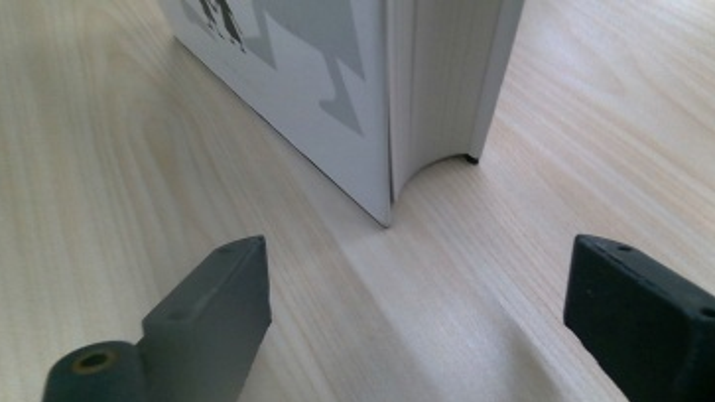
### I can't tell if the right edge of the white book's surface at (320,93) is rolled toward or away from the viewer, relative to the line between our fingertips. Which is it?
Toward.

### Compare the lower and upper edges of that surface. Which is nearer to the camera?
Upper.

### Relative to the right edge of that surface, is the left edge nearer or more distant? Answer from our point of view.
More distant.

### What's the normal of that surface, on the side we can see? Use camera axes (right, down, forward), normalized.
(-0.74, 0.55, -0.38)

